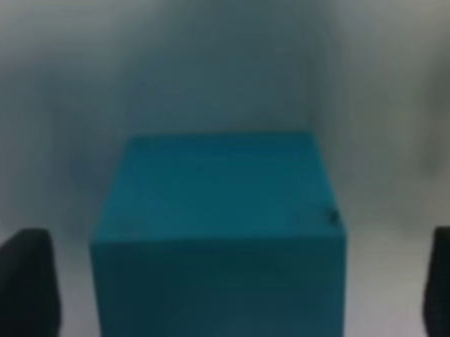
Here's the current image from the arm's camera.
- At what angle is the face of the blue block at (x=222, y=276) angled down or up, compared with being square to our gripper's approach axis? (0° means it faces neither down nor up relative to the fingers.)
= 5 degrees up
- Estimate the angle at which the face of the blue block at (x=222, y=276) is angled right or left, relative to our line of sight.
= 1 degree left
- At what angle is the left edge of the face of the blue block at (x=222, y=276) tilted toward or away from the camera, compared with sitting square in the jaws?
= 0 degrees
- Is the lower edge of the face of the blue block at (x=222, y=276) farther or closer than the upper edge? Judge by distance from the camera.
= Farther
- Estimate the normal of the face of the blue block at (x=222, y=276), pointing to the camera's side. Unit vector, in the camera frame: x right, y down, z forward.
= [-0.01, 0.42, -0.91]
